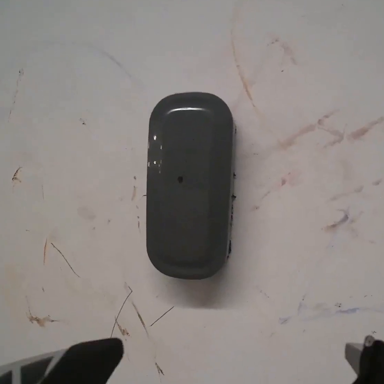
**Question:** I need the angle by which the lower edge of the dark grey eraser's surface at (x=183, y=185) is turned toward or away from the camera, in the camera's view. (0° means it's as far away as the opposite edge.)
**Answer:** toward by 2 deg

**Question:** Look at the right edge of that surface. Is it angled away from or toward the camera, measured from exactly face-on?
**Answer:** toward

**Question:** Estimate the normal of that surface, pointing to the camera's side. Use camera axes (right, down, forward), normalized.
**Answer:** [-0.32, -0.01, -0.95]

